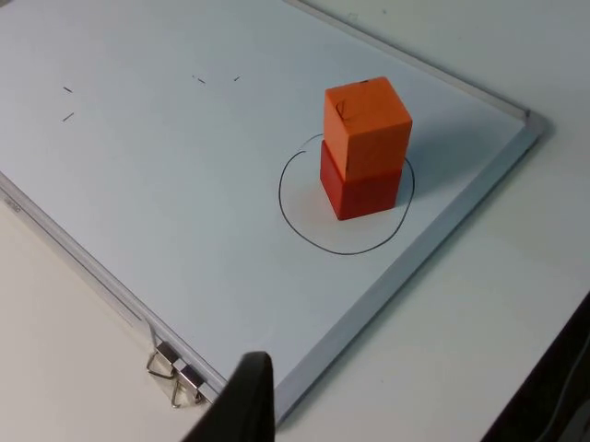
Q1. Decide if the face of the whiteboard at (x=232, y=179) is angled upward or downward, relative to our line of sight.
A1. Up.

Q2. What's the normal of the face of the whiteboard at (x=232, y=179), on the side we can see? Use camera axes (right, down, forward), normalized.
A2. x=-0.02, y=-0.60, z=-0.80

